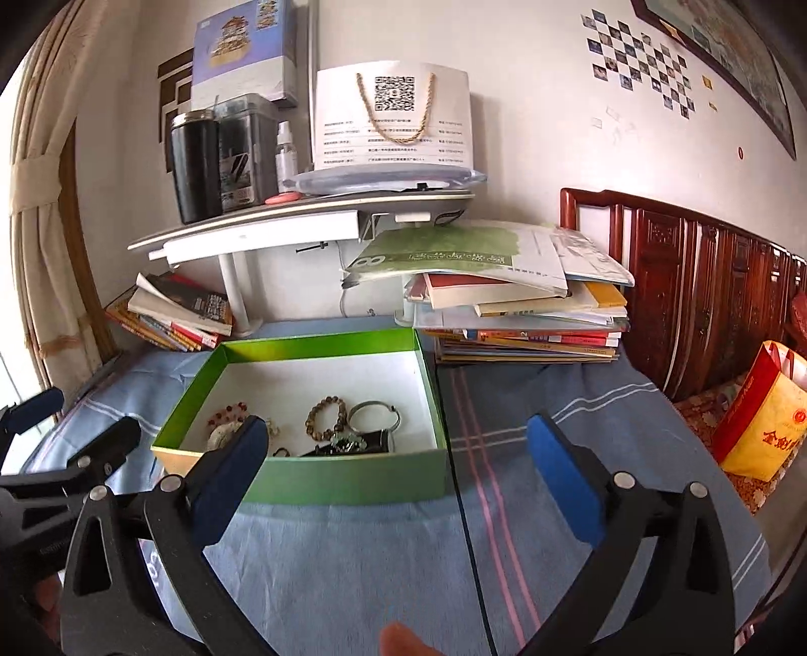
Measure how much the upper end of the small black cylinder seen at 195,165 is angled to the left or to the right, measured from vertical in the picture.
4 degrees to the left
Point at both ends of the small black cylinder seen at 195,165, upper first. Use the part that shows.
193,111 and 201,220
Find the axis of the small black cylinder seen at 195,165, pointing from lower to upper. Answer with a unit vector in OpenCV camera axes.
x=-0.01, y=-0.87, z=-0.48
